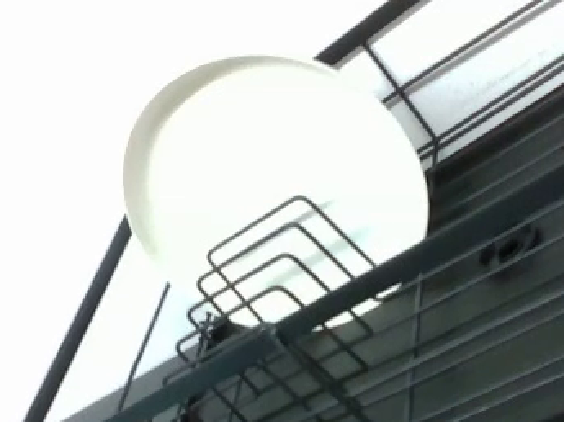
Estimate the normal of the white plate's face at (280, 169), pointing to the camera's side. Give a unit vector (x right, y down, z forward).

x=-0.14, y=0.54, z=-0.83

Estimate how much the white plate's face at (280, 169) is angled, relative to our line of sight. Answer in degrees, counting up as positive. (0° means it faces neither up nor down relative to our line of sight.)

-31

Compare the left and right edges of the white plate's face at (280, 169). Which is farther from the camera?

the left edge

